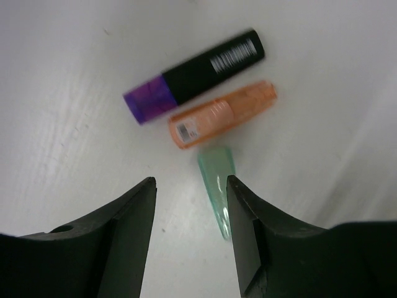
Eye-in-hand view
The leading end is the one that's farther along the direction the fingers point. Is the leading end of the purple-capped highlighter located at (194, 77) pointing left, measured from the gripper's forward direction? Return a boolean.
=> false
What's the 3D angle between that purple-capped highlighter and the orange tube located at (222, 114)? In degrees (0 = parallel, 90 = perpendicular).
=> 4°
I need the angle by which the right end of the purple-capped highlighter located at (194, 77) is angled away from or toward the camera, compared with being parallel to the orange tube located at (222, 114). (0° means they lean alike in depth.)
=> toward by 1°
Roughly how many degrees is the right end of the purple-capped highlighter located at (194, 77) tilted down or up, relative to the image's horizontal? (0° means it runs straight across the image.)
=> up by 29°
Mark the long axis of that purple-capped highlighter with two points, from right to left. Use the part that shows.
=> (260, 40) and (132, 112)
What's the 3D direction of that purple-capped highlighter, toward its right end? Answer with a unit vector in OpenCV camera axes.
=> (0.87, -0.48, -0.04)
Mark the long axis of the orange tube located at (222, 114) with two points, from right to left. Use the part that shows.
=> (275, 90) and (172, 137)
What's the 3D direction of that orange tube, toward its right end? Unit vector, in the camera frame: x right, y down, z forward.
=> (0.91, -0.42, -0.01)
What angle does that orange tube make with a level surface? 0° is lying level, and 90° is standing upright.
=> 3°
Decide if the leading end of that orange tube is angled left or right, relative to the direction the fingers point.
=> right
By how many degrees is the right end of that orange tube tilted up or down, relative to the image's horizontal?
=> up by 25°
